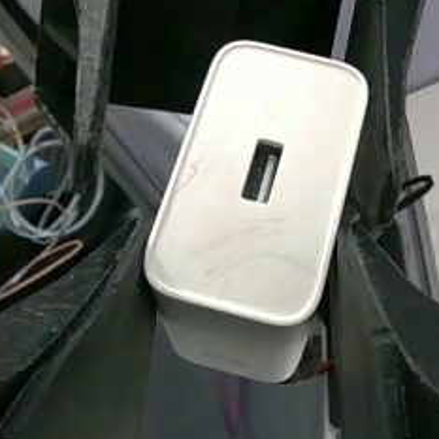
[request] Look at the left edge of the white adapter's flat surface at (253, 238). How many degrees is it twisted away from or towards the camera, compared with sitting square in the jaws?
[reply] Towards by 5 degrees.
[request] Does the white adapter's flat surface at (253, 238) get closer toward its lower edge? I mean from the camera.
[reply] Yes.
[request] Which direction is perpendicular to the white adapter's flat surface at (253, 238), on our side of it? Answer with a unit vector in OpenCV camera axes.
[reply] x=0.01, y=-0.27, z=-0.96
